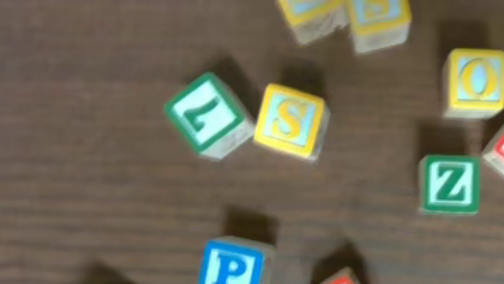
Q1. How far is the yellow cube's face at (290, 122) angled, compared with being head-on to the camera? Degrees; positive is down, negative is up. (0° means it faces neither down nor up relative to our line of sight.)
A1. -7

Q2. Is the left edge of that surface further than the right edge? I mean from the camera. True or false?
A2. true

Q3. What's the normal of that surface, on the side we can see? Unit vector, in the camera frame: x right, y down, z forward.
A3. [-0.23, -0.08, -0.97]

